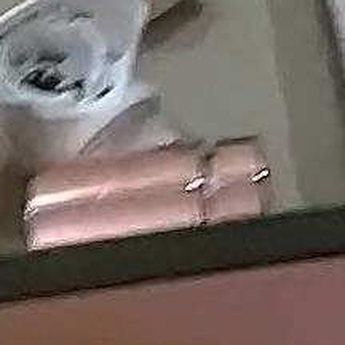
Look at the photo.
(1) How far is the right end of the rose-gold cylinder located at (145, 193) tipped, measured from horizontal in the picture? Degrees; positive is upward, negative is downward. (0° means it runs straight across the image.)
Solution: 8
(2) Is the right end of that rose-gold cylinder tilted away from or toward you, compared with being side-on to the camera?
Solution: toward
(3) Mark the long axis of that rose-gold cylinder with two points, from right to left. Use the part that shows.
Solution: (268, 176) and (21, 212)
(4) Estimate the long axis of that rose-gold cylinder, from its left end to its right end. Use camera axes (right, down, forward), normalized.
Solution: x=0.98, y=-0.14, z=-0.11
